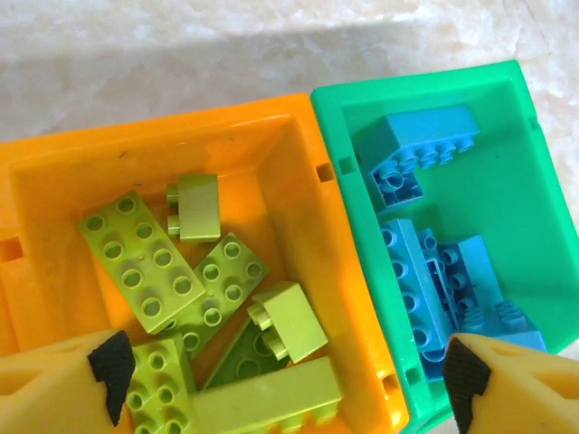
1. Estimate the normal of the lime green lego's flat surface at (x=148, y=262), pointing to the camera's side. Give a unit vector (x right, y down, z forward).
x=0.16, y=-0.31, z=-0.94
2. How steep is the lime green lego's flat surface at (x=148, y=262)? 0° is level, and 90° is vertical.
12°
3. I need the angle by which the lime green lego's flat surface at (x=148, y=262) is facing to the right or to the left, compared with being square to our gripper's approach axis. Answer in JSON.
{"direction": "right", "degrees": 12}
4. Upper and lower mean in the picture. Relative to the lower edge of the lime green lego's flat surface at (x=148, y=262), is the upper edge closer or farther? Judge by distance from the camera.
farther
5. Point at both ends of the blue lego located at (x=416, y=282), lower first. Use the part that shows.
(x=438, y=351) and (x=395, y=219)
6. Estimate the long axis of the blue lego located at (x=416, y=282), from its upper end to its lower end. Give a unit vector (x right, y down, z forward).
x=0.25, y=0.94, z=-0.22
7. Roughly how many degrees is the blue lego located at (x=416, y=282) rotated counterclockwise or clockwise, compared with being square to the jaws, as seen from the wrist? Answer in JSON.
{"direction": "CCW", "degrees": 19}
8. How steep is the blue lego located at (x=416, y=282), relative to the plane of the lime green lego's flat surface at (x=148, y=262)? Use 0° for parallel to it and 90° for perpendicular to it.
2°
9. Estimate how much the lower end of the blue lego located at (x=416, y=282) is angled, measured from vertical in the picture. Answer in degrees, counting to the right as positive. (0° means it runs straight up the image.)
18
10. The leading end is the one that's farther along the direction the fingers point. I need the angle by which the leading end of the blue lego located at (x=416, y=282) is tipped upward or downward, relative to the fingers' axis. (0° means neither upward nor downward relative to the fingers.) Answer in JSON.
{"direction": "up", "degrees": 51}
